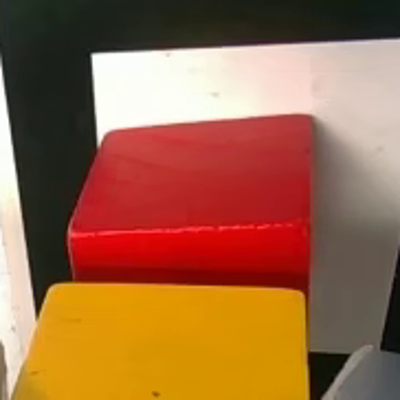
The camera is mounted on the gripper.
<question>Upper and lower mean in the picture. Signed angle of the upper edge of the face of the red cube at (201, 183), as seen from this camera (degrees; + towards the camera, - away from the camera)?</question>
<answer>-64</answer>
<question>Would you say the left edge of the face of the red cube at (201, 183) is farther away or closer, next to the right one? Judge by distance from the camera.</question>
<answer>Farther away</answer>
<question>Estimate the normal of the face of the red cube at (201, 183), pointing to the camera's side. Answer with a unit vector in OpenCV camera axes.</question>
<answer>(-0.08, -0.88, -0.46)</answer>
